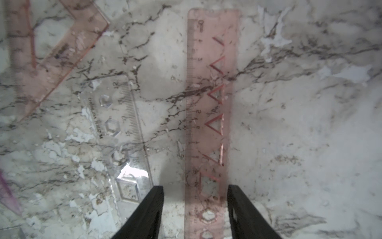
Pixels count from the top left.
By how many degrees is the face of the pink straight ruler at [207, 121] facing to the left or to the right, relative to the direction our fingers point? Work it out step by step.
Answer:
Normal (right, down, forward): x=-0.01, y=0.20, z=-0.98
Fingers: x=0.01, y=-0.45, z=0.89
Result: 0°
